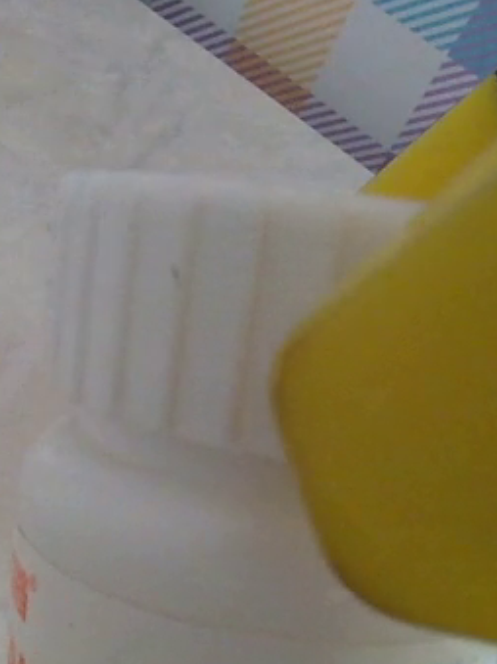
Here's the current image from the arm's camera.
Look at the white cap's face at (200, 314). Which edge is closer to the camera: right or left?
Right.
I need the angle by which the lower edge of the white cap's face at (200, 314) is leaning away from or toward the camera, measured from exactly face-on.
6 degrees away.
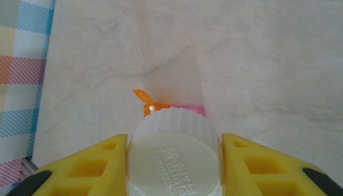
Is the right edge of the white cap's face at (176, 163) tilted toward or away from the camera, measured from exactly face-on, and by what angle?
6 degrees toward.
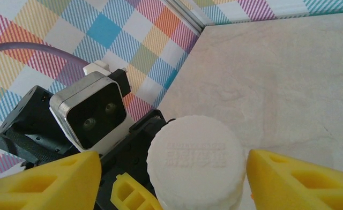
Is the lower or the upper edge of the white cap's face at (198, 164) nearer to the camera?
Lower.
